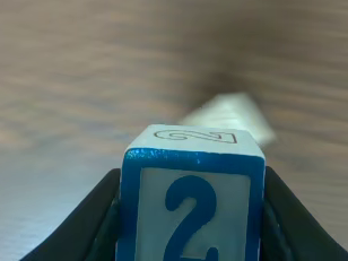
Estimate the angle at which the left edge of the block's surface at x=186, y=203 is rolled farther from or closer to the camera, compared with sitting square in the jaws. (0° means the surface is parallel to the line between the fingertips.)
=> 0 deg
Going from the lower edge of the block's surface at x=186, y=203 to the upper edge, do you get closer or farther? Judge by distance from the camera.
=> Closer
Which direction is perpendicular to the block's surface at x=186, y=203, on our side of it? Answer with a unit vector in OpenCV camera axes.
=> [-0.03, 0.08, -1.00]
